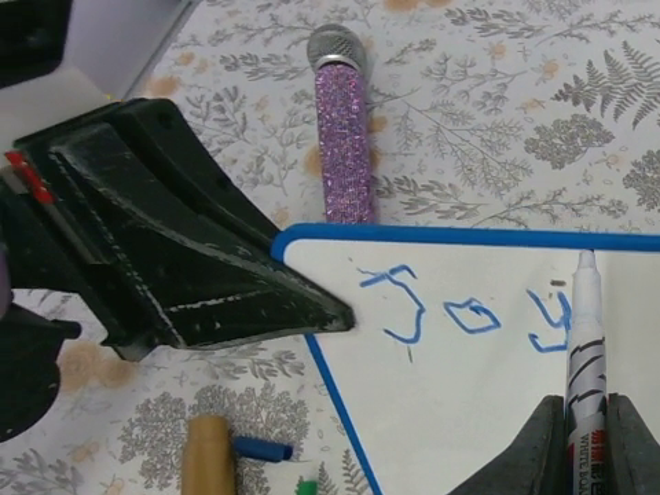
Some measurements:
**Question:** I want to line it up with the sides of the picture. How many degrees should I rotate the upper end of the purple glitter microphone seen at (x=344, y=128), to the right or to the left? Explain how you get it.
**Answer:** Ends: upper (x=336, y=25); lower (x=351, y=222)
Result: Turn it to the right by 5 degrees.

